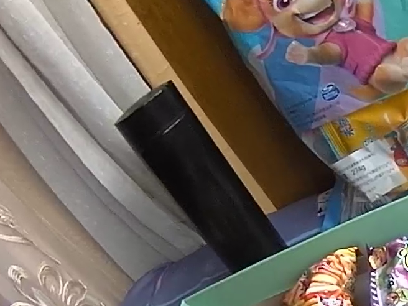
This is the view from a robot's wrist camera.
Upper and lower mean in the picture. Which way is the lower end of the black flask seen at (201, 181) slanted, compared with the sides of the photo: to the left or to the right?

Right.

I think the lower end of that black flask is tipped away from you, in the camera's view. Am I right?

Yes.

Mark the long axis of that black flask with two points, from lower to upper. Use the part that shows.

(264, 263) and (140, 98)

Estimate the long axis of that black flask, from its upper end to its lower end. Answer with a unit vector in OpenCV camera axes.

[0.57, 0.78, 0.26]

